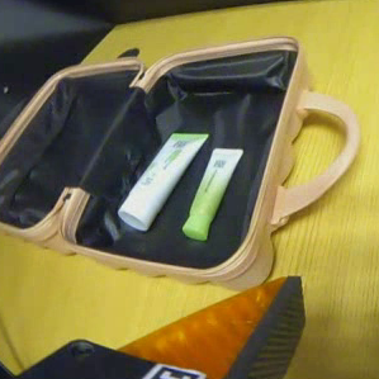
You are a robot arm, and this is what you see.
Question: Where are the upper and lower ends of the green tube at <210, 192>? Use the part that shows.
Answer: <231, 145> and <192, 239>

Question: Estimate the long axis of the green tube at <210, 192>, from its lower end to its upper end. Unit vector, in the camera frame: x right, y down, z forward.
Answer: (0.35, -0.80, 0.49)

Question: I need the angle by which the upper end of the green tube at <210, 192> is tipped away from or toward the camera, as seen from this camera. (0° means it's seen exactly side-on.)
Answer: 30° away.

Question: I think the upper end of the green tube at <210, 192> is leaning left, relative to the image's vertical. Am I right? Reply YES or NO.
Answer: NO

